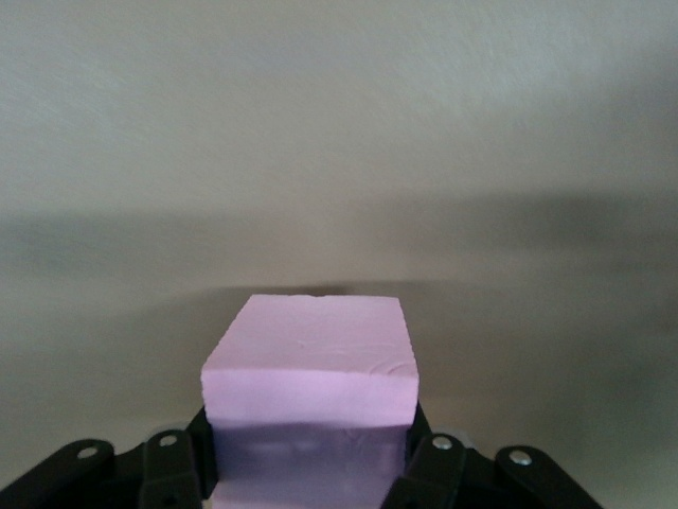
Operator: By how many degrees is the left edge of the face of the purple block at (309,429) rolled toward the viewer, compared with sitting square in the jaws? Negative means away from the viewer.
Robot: 1
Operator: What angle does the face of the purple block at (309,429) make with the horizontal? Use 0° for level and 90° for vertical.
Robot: 3°
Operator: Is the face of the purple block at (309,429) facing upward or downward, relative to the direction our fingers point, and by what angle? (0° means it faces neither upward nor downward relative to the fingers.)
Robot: 9° downward
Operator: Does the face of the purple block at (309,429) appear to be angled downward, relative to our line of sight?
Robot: Yep
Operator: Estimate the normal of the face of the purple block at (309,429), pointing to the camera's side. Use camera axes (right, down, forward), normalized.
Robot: (0.01, 0.24, -0.97)
